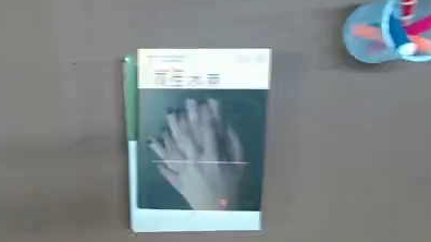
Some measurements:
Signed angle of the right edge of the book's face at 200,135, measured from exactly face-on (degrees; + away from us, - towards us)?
4
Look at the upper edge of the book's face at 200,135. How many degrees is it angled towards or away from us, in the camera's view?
10° towards us.
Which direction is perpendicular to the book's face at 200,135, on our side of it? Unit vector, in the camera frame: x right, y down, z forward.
x=0.11, y=0.13, z=-0.98
